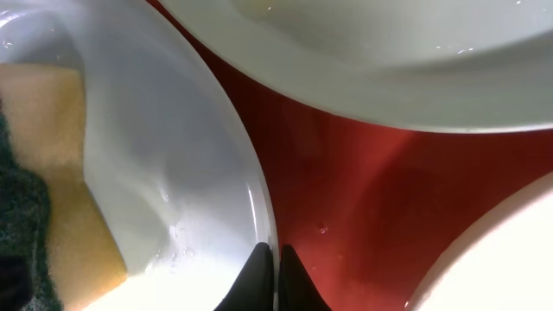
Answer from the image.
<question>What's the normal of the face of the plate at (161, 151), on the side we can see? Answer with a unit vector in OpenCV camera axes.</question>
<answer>x=-0.23, y=0.22, z=-0.95</answer>
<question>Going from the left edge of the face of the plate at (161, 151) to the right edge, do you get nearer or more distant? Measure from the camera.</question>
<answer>nearer</answer>
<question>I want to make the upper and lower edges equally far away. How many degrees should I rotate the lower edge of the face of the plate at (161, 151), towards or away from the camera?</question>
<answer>turn it towards the camera by 15°</answer>
